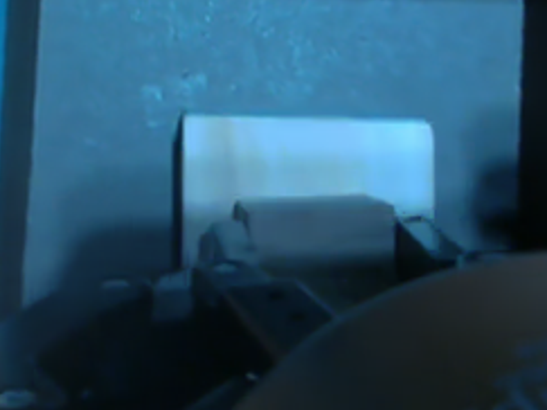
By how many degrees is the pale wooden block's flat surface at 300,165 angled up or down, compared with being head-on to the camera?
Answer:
down by 2°
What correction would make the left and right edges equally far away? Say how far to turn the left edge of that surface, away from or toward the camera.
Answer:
turn it away from the camera by 7°
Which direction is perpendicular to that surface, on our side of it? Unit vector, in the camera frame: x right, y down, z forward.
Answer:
x=0.10, y=0.07, z=-0.99
